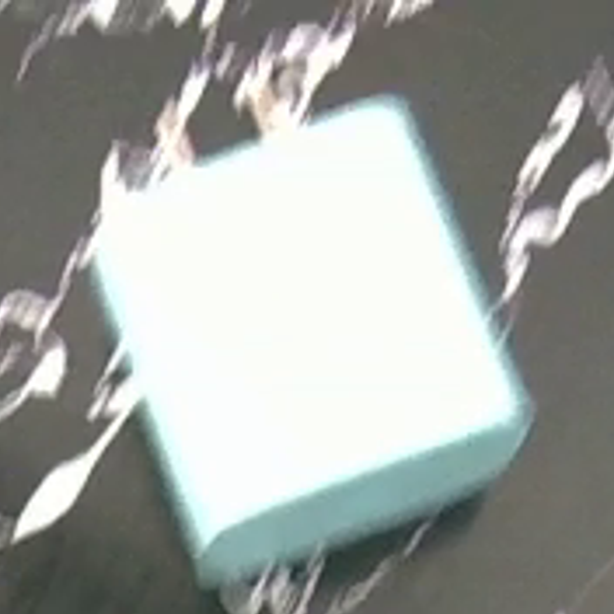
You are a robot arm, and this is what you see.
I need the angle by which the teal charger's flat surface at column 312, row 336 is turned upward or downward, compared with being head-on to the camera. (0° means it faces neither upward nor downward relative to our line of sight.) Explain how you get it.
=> Normal (right, down, forward): [0.04, -0.40, -0.91]
Result: Up by 23 degrees
